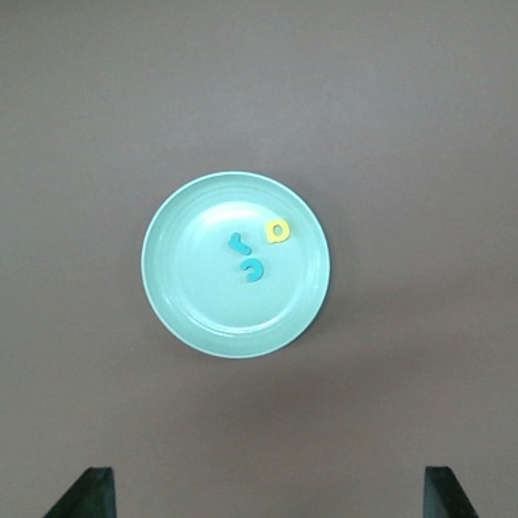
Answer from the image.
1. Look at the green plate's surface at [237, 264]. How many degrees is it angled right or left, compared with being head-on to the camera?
7° left.
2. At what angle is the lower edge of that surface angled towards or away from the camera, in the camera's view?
7° away.
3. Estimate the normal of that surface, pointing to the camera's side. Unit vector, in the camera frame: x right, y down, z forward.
[-0.08, 0.11, -0.99]
